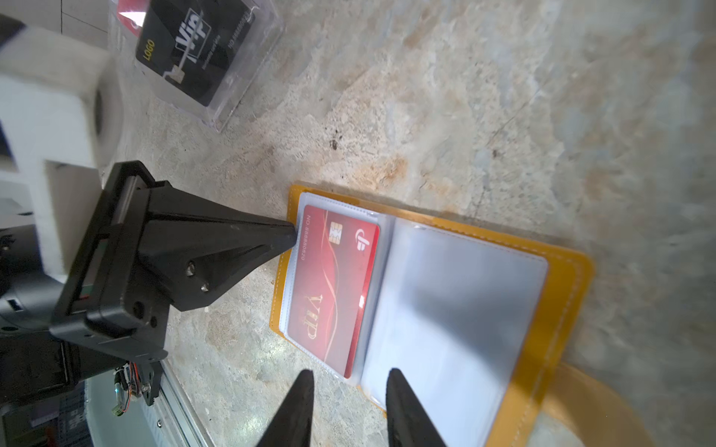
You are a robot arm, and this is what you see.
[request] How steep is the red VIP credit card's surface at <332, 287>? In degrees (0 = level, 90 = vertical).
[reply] 1 degree.
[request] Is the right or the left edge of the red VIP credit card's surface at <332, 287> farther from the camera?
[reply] Left.
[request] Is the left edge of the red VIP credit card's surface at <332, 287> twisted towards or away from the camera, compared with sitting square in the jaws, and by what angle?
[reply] Away by 37 degrees.
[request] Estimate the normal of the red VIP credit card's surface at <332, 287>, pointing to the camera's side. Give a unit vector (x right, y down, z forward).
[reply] (-0.55, 0.00, -0.84)
